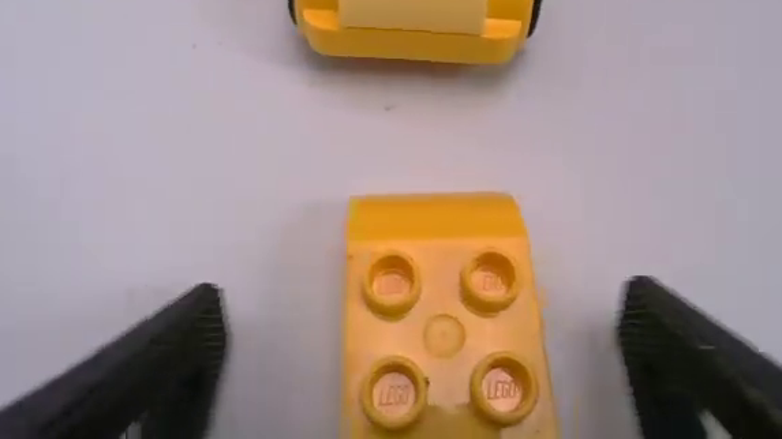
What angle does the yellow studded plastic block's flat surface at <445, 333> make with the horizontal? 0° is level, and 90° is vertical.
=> 3 deg.
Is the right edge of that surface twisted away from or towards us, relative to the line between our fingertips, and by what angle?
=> Away by 1 deg.
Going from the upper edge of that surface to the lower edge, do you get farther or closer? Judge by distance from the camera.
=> Closer.
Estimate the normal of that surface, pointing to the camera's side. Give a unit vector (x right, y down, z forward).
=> x=-0.05, y=-0.37, z=-0.93
